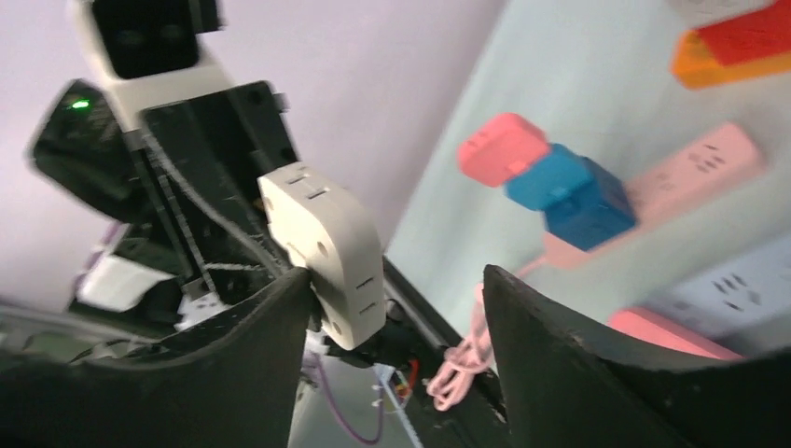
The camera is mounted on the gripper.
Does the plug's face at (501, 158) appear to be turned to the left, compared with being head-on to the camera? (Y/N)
N
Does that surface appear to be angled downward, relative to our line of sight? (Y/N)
Y
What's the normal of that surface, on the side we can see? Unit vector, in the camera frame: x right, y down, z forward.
x=0.08, y=0.81, z=-0.58
